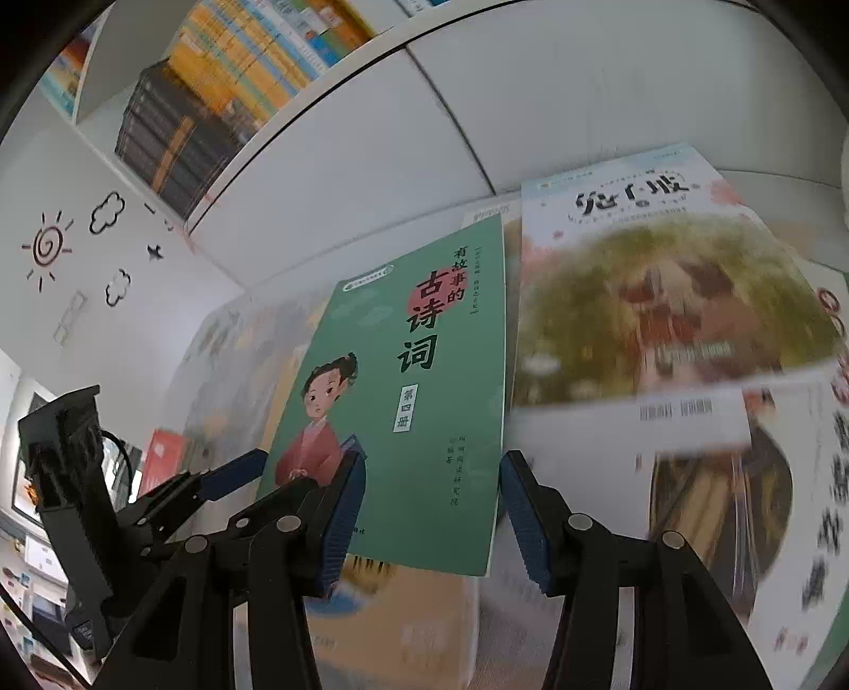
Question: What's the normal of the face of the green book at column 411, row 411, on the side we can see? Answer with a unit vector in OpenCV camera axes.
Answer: [-0.51, -0.57, -0.64]

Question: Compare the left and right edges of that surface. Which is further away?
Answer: Left.

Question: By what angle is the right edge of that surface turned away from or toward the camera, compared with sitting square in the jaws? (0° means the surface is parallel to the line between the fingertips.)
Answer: Toward by 31°.

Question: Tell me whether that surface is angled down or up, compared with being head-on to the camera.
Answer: Up.

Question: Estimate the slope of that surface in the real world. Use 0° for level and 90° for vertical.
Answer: 2°.

